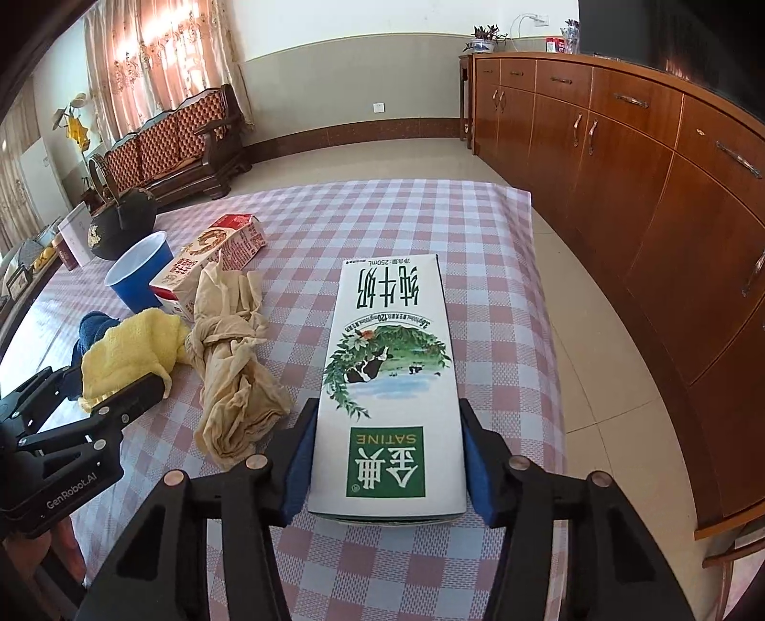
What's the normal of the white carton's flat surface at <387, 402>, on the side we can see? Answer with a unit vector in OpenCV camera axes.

(-0.11, -0.67, -0.73)

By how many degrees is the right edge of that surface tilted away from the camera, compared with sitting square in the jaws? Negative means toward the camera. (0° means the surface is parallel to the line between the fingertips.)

-6

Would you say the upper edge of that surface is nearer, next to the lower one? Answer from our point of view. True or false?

false

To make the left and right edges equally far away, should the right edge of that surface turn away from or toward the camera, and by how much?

turn it 6° away from the camera

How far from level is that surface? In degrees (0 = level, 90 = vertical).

1°

